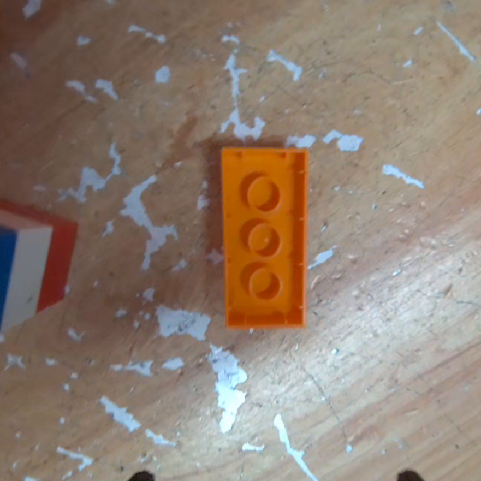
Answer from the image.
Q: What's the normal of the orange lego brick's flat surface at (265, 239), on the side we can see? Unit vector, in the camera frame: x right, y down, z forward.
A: x=-0.05, y=0.07, z=-1.00
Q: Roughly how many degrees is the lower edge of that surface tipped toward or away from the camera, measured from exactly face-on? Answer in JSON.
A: {"direction": "away", "degrees": 4}
